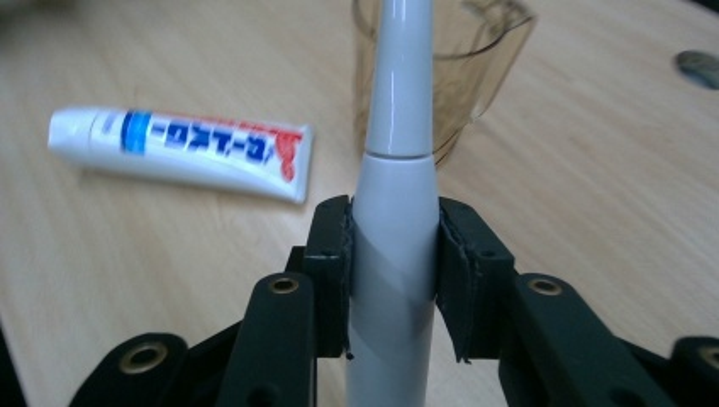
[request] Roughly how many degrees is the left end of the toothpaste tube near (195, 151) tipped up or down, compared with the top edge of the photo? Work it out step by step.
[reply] Ends: left (49, 131); right (308, 167)
Result: up by 8 deg
